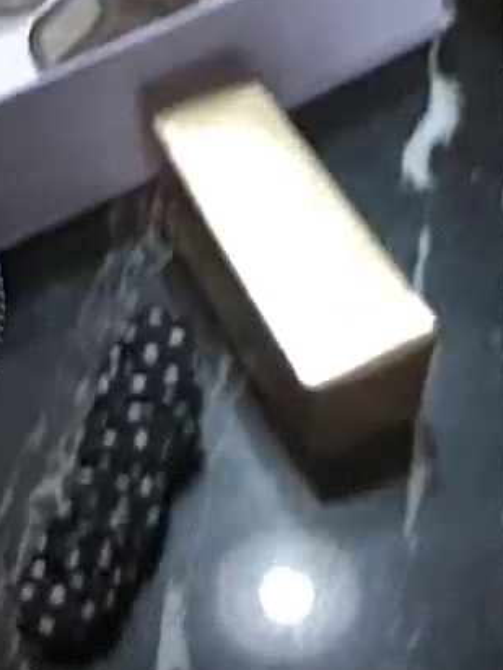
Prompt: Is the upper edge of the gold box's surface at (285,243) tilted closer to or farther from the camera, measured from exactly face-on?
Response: Farther from the camera

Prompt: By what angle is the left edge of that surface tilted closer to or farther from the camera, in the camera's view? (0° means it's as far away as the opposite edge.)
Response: Farther from the camera by 1°

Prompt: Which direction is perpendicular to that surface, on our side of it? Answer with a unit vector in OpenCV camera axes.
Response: [-0.04, -0.53, -0.84]

